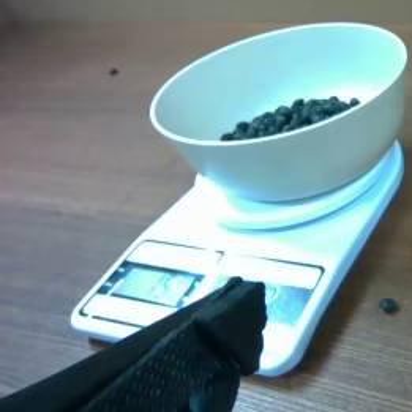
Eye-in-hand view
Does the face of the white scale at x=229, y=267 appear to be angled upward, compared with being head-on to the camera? yes
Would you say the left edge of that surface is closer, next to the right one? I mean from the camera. no
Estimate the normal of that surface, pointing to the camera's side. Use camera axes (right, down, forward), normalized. [-0.44, -0.67, -0.60]
